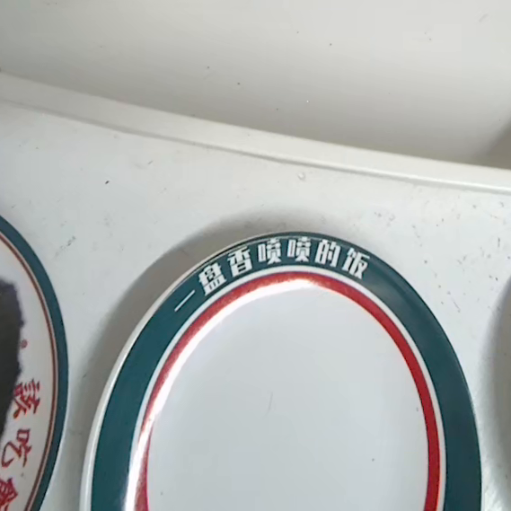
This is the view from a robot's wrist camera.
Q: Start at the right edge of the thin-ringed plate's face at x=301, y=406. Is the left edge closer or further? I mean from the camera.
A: Closer
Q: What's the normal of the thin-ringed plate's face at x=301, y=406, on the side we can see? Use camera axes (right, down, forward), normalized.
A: x=0.13, y=0.02, z=-0.99
